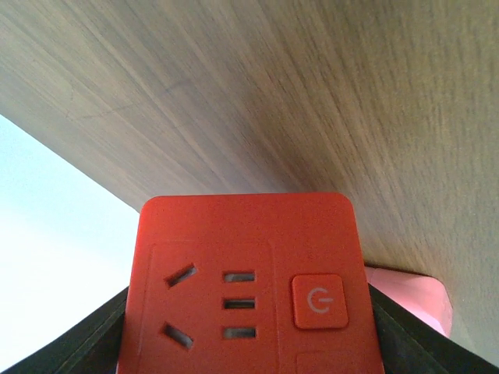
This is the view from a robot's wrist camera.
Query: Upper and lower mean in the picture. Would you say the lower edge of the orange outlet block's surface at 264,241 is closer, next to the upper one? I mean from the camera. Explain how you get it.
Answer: Normal (right, down, forward): x=-0.02, y=-0.46, z=-0.89
Result: Yes.
